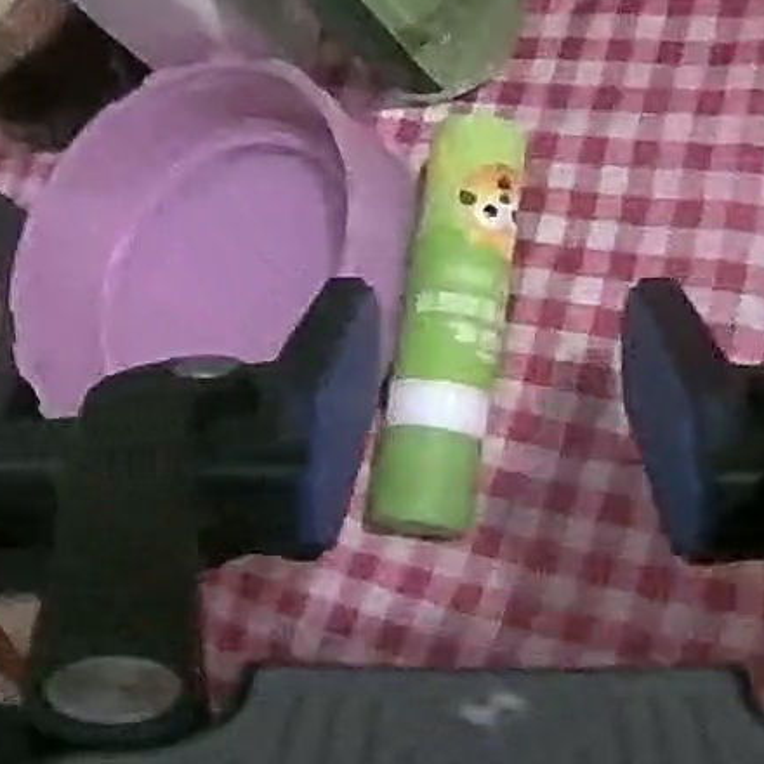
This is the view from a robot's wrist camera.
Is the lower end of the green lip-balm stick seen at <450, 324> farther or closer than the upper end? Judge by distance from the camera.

Closer.

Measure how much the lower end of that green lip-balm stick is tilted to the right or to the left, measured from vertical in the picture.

Left by 8 degrees.

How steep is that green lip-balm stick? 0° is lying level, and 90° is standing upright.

2 degrees.

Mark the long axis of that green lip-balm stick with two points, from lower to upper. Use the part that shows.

<420, 539> and <481, 108>

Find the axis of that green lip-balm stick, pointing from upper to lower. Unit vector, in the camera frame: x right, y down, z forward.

x=-0.15, y=0.97, z=-0.19

